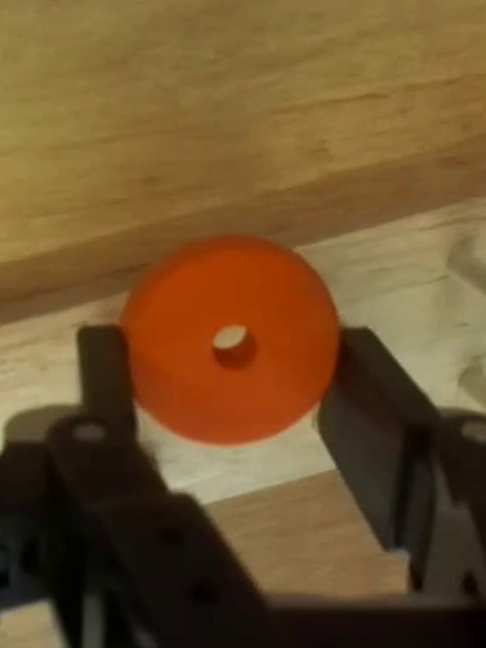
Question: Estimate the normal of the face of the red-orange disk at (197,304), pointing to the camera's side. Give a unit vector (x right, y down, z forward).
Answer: [0.18, 0.17, -0.97]

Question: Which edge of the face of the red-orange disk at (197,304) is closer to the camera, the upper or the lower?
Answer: the upper edge

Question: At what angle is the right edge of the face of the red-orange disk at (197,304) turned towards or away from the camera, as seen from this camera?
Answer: away from the camera by 8°

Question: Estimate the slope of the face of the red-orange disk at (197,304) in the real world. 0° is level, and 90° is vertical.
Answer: 14°

